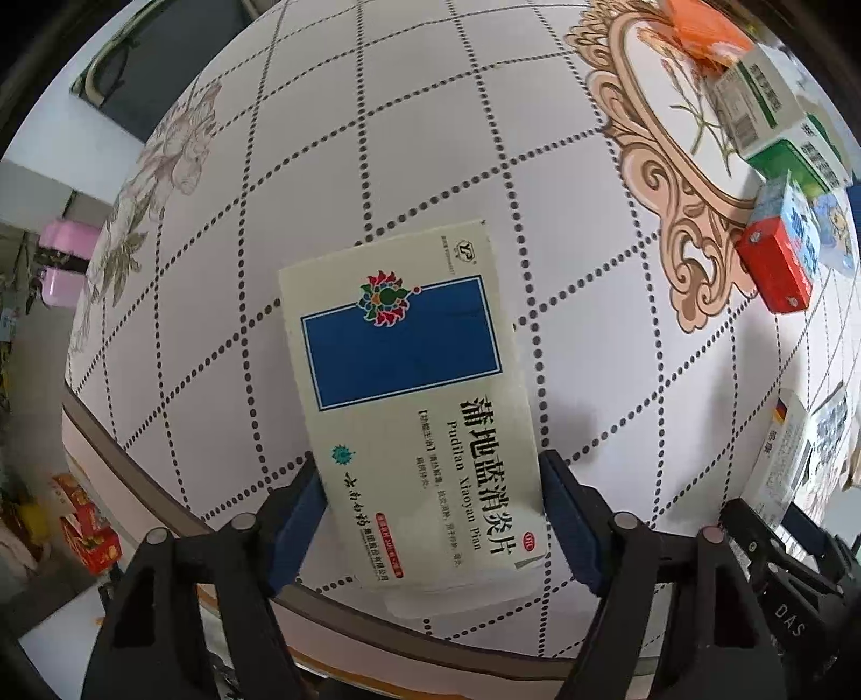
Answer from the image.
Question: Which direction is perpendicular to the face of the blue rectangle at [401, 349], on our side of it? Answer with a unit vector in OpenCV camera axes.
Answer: (0.04, 0.02, -1.00)

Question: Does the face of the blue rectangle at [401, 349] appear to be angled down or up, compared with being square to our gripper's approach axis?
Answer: up

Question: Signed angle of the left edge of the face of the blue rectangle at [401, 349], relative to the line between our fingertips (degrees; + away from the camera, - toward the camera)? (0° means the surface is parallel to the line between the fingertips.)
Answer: -2

